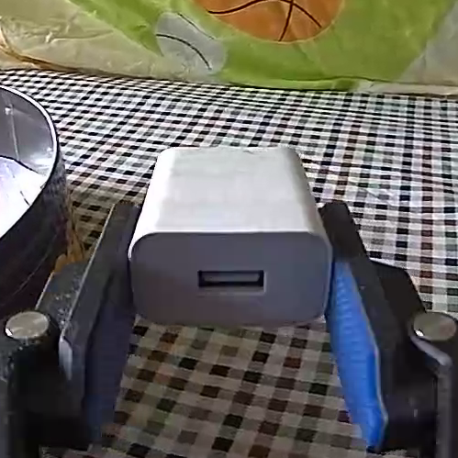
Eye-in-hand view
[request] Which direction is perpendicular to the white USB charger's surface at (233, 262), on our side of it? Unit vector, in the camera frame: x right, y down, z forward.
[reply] [-0.01, 0.42, -0.91]
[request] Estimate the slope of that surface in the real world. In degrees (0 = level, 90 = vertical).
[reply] 80 deg
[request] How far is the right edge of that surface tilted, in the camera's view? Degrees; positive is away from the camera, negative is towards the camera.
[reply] 0
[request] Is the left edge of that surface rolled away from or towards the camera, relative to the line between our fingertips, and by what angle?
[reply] 1 deg away
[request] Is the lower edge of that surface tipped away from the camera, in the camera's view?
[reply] yep
